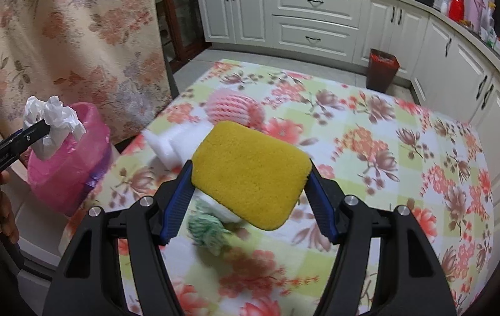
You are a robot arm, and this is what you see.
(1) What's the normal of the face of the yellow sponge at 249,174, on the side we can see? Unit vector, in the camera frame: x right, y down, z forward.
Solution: (-0.18, -0.34, -0.92)
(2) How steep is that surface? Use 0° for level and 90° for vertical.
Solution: 15°.
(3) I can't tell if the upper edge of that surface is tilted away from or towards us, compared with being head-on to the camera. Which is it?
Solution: Away from us.
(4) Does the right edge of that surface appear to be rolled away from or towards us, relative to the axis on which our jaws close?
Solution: Towards us.
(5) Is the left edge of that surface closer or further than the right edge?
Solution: Further.
